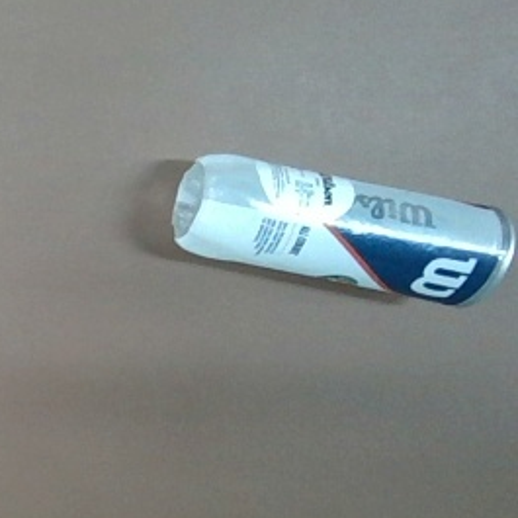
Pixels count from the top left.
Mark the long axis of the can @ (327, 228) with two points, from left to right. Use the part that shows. (177, 194) and (507, 269)
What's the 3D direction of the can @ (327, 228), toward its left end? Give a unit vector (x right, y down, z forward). (-0.90, -0.24, -0.38)
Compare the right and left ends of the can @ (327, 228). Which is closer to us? left
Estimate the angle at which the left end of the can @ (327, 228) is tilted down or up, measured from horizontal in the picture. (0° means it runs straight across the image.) 13° up
